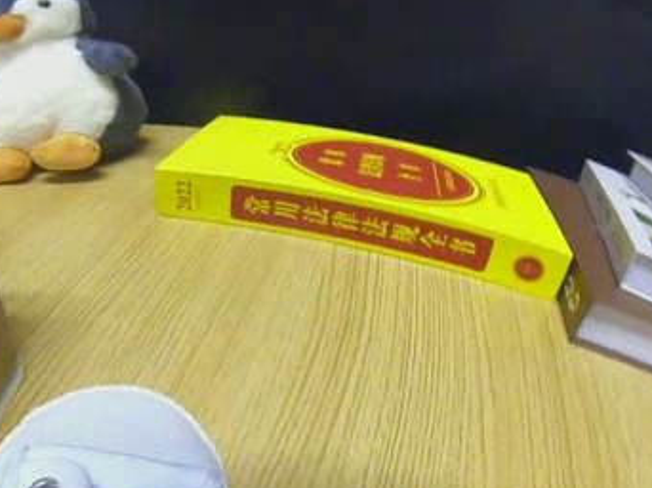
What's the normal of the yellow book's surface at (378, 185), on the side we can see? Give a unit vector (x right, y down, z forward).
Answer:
(0.14, -0.87, -0.47)
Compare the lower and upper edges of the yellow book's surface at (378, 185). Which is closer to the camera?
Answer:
lower
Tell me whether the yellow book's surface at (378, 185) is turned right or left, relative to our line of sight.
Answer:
right
